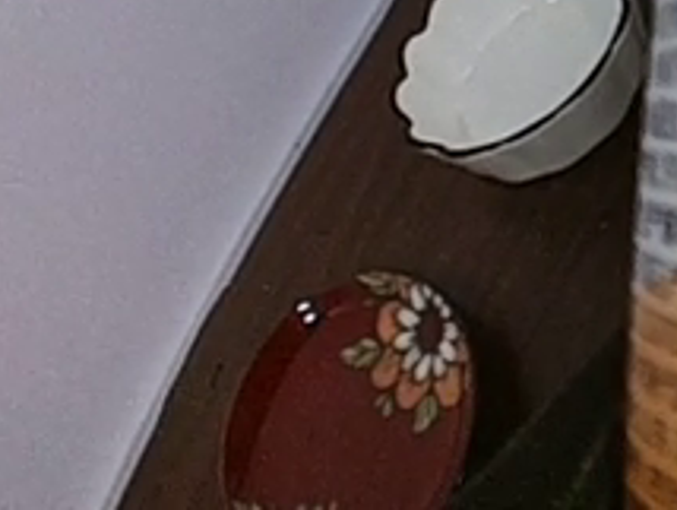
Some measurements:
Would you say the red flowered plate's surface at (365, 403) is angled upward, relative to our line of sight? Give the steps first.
Normal (right, down, forward): [-0.64, -0.47, -0.61]
Result: Yep.
